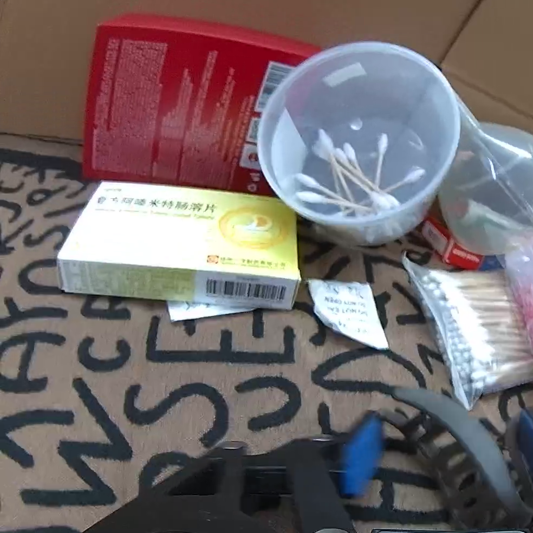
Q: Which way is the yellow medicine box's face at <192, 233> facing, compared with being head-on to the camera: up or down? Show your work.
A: Normal (right, down, forward): (0.13, -0.72, -0.68)
Result: up
